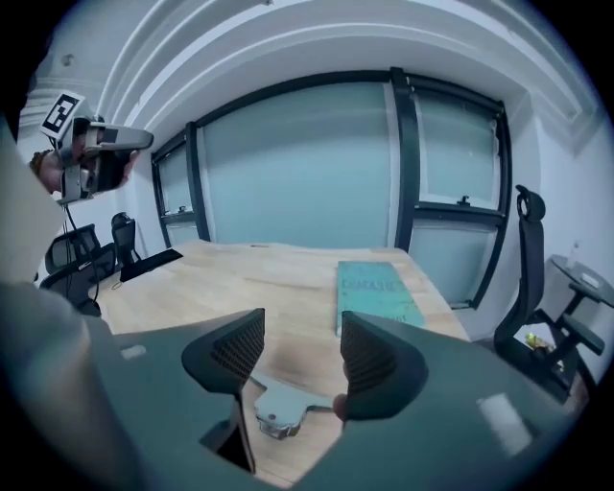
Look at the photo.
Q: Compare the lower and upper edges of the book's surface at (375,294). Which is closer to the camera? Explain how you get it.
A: Normal (right, down, forward): (-0.06, -0.93, -0.36)
Result: lower
